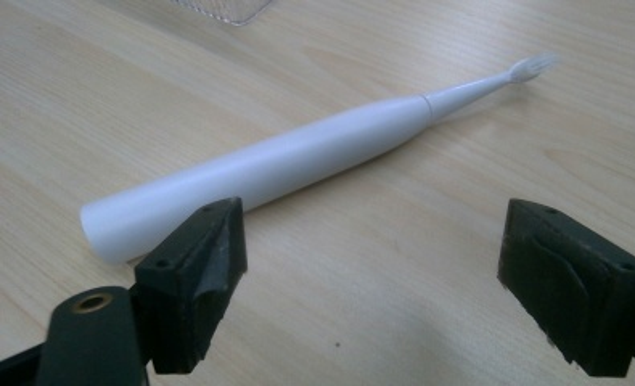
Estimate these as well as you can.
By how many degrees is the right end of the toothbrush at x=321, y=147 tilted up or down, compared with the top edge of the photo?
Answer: 20° up
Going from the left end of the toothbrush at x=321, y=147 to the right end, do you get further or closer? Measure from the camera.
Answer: Further
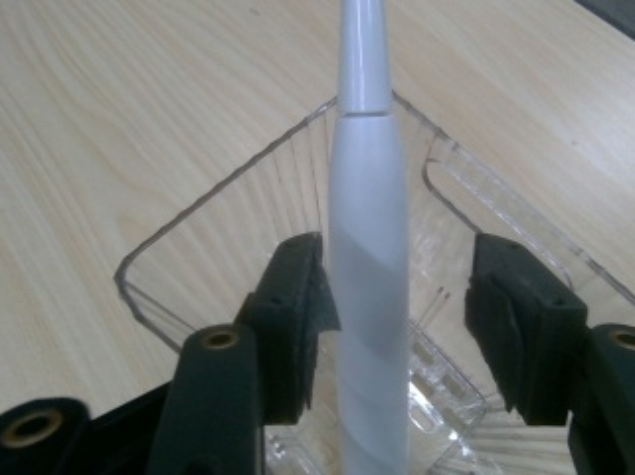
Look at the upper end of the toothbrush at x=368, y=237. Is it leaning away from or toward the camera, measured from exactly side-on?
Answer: Toward
